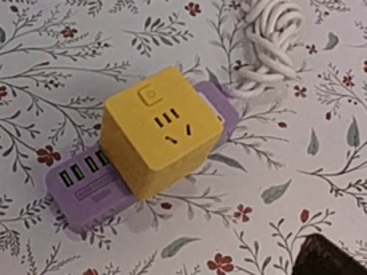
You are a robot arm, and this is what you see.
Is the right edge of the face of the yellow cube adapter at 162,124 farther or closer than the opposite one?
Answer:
Farther.
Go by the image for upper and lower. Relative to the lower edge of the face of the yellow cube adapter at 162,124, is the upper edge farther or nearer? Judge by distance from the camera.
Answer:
Farther.
